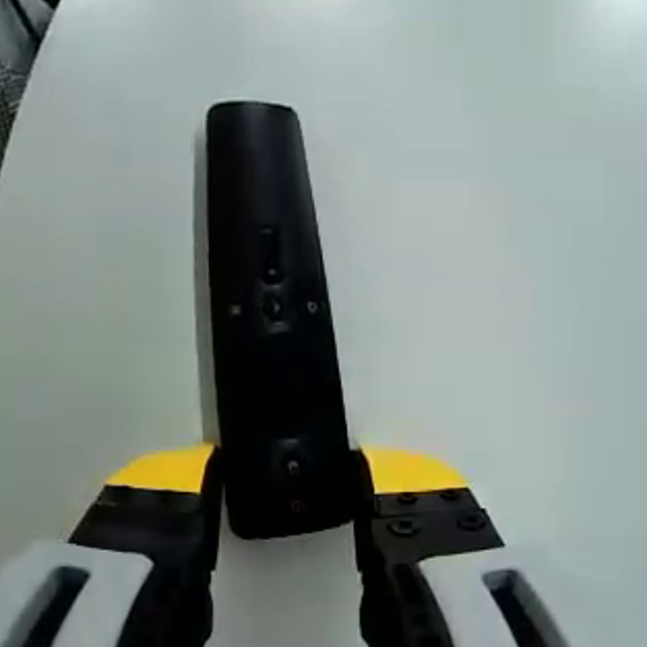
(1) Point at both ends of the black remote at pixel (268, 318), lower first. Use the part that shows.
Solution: (293, 535) and (248, 100)
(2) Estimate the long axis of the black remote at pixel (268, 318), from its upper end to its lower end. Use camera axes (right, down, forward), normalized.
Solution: (0.14, 0.96, -0.23)
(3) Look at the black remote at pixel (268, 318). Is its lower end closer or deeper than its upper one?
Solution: closer
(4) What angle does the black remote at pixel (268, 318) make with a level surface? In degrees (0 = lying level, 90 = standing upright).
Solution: 1°
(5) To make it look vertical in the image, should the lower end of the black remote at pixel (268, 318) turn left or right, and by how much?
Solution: turn it 6° left
